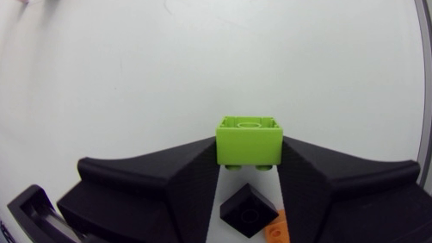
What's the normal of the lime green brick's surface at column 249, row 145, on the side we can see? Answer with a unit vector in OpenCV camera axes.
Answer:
x=-0.13, y=0.25, z=-0.96
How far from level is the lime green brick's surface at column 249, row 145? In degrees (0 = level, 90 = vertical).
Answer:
10 deg
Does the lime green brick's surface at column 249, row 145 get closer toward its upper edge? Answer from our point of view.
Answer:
yes
